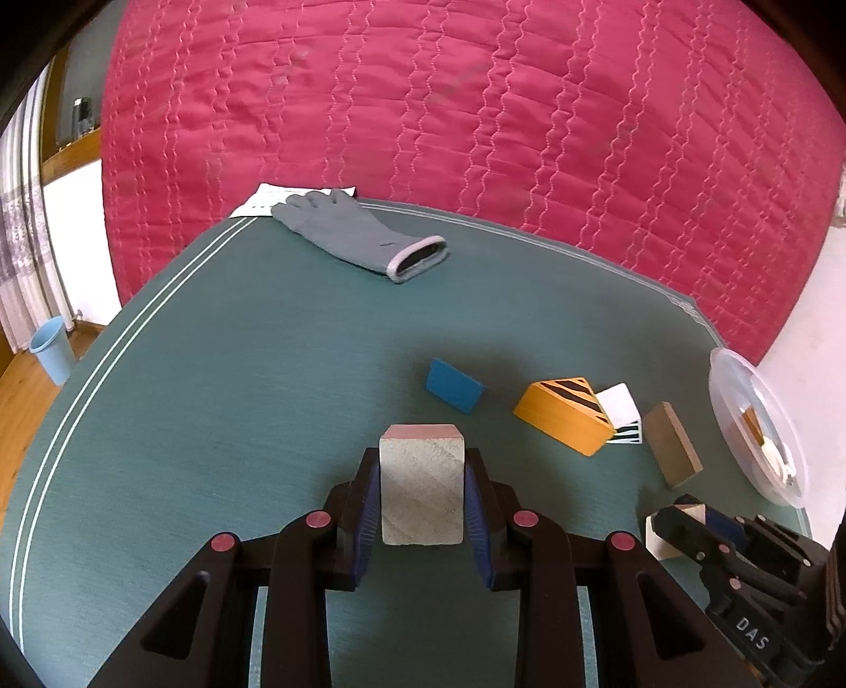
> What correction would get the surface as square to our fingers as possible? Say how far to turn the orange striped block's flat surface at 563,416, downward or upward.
turn it up by 24 degrees
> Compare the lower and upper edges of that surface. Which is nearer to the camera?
upper
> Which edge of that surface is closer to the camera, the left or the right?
right
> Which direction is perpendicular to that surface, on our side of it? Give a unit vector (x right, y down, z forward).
(-0.49, 0.48, -0.72)
